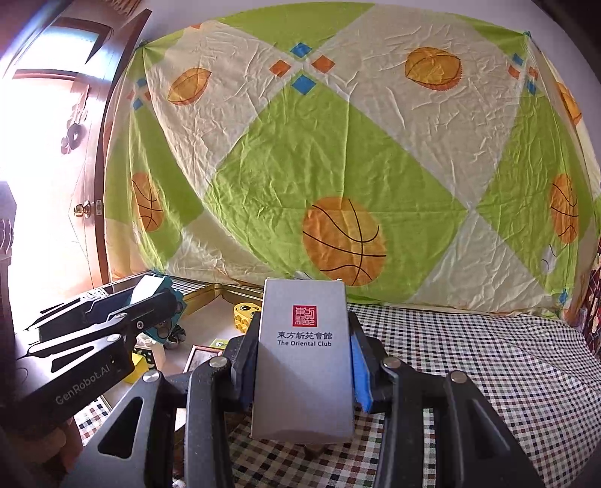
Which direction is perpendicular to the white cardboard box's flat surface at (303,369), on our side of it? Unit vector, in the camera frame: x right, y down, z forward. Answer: (0.01, -0.65, -0.76)
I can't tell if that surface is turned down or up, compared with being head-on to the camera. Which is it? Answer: up
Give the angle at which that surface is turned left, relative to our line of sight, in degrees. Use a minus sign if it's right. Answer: -1
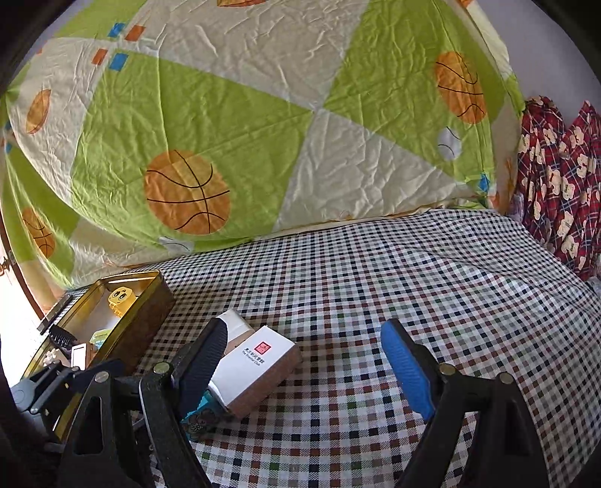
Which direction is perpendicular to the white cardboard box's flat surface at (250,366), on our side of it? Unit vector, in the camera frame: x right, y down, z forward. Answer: (-0.17, -0.88, -0.44)
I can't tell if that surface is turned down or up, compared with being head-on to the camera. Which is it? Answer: up
